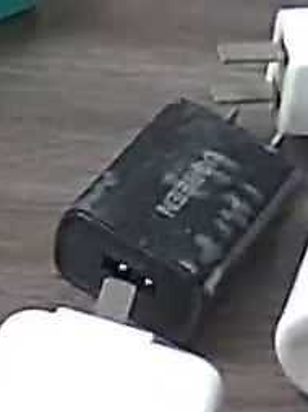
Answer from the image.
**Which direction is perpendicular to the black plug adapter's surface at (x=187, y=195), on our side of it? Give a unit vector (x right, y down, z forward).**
x=0.17, y=-0.67, z=-0.72

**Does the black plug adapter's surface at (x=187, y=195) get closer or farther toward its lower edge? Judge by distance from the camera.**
closer

